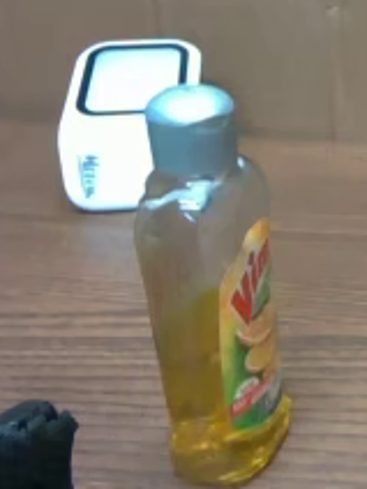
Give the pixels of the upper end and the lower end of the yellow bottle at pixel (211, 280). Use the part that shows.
(192, 85) and (233, 484)

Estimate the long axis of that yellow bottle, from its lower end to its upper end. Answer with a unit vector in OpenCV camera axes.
(-0.11, -0.90, -0.42)

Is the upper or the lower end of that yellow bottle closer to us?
upper

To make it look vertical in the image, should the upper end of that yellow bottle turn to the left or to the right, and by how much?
turn it 6° right

